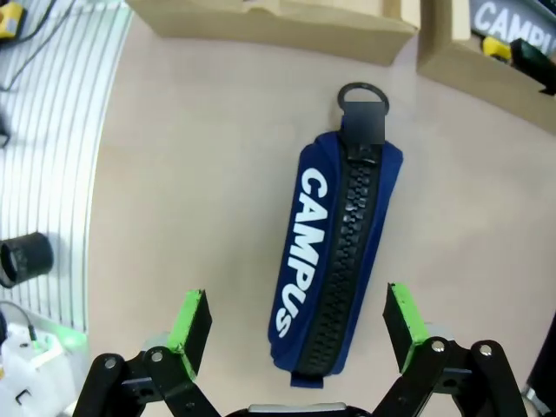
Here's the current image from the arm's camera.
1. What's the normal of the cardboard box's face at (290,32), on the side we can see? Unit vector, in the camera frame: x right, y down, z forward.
x=-0.16, y=0.98, z=0.13
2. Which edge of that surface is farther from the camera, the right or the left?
Left.
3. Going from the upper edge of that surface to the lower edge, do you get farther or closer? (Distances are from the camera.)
Farther.
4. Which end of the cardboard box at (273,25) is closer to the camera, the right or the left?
Right.
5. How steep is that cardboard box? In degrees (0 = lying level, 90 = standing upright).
6 degrees.
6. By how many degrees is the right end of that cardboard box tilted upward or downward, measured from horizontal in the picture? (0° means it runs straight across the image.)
4 degrees down.
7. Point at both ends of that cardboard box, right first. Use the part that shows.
(416,47) and (128,28)
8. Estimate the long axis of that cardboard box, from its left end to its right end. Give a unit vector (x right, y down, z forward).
x=0.98, y=0.17, z=-0.13
